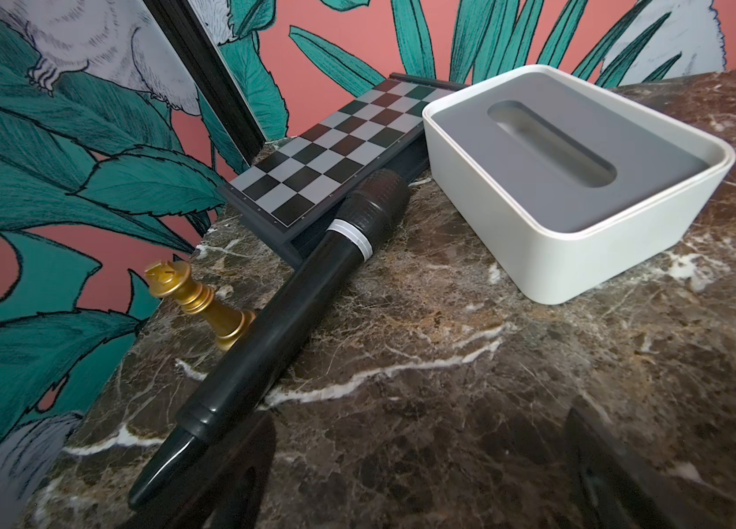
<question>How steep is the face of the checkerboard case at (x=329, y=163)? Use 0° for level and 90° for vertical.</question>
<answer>1°</answer>
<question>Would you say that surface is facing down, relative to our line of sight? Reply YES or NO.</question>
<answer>NO</answer>
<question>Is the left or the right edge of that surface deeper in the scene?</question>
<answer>left</answer>
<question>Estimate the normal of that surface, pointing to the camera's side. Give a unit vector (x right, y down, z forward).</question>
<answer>x=-0.29, y=-0.62, z=-0.73</answer>
